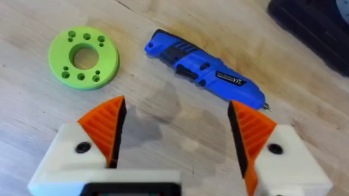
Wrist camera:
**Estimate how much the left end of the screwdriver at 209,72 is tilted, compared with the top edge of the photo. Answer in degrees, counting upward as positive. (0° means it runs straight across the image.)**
30

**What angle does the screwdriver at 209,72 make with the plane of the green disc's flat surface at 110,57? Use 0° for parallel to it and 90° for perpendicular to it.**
4°.

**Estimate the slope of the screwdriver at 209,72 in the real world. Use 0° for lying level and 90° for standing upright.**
4°.

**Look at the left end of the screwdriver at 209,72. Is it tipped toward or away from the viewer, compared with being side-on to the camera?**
Toward.

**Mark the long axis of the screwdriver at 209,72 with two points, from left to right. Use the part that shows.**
150,37 and 272,108

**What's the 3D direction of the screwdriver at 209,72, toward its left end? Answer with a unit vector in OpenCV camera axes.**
x=-0.87, y=-0.49, z=-0.08

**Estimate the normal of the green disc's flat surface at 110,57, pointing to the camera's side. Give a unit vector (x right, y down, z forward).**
x=0.23, y=-0.11, z=-0.97

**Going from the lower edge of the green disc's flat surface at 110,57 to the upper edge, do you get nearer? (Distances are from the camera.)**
No.

